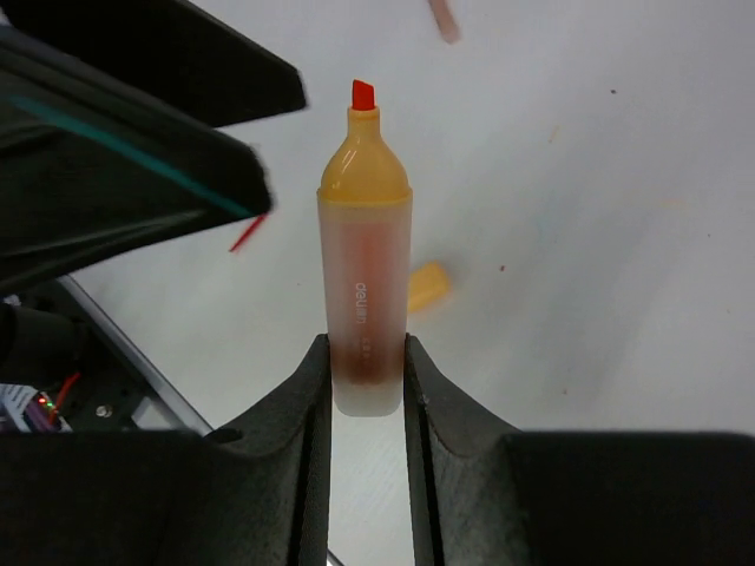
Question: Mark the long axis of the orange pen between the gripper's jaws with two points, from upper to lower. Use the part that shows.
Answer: <361, 80> and <369, 415>

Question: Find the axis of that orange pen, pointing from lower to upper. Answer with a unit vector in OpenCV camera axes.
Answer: [-0.01, -0.87, -0.50]

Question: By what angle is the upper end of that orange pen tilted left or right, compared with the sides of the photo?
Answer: left by 1 deg

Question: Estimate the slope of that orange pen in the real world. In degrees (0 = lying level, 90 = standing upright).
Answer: 44 deg

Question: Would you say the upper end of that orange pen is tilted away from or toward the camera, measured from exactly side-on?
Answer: toward

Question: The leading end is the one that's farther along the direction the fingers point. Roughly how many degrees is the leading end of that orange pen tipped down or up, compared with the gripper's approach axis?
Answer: up by 71 deg

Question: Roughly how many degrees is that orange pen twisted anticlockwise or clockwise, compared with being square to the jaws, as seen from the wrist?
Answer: 0 deg

